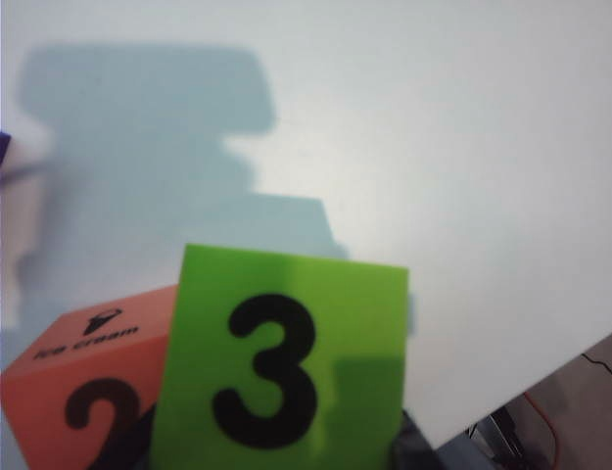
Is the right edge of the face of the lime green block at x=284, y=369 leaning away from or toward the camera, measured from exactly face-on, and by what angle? Away by 1°
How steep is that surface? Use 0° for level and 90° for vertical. 29°
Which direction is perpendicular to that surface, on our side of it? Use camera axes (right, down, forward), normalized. [0.06, -0.30, -0.95]
